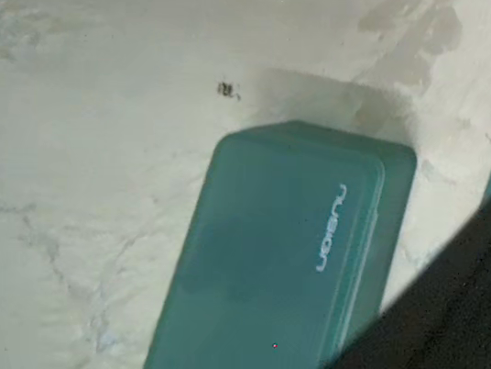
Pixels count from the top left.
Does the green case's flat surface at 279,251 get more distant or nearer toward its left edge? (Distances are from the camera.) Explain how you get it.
Normal (right, down, forward): [-0.69, 0.12, -0.71]
Result: More distant
